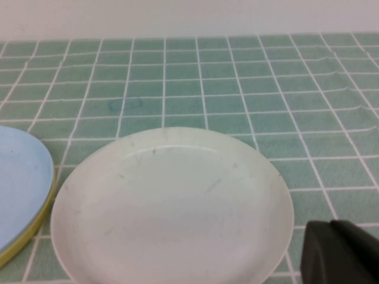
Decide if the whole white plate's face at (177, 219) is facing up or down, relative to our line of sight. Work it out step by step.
Normal (right, down, forward): (0.01, -0.75, -0.66)
Result: Up.
